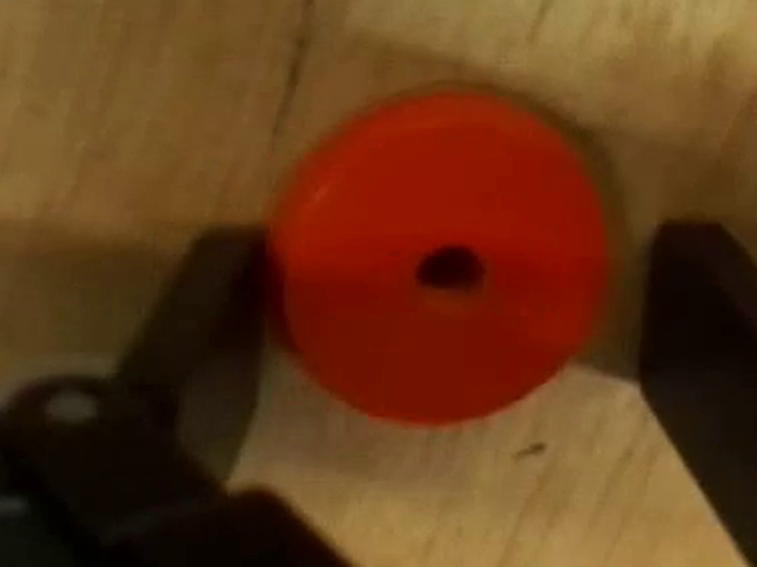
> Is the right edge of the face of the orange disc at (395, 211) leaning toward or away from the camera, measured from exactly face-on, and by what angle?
Away by 13°.
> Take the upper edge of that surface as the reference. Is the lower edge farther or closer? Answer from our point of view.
Farther.
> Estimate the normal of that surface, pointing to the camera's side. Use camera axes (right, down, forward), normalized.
x=0.21, y=0.39, z=-0.90
